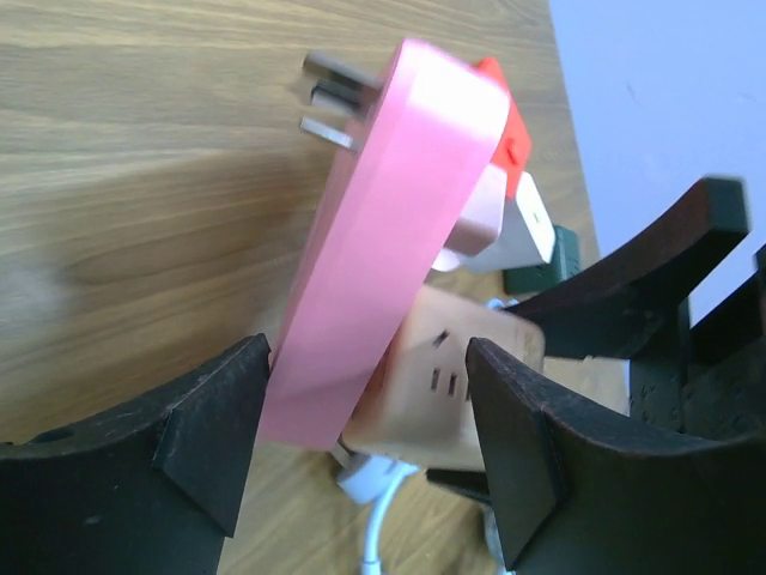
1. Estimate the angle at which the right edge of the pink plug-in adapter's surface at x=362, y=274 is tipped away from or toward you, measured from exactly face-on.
Away by 4 deg
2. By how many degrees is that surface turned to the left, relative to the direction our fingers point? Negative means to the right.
-7
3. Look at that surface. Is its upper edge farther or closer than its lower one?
Closer
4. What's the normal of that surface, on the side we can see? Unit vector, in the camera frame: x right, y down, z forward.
[0.10, 0.50, -0.86]
